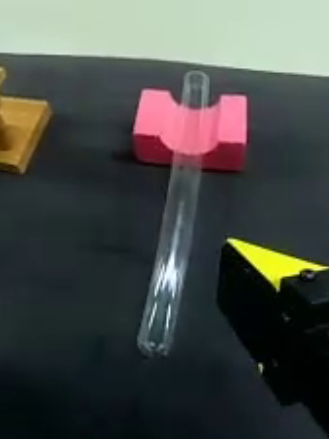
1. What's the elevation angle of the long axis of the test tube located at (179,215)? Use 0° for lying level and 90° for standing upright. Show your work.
Ends: upper (197,71); lower (151,356)
Axis, lower to upper (right, down, forward): (0.15, -0.95, 0.28)
Up: (-0.03, -0.45, -0.89)
Result: 10 deg
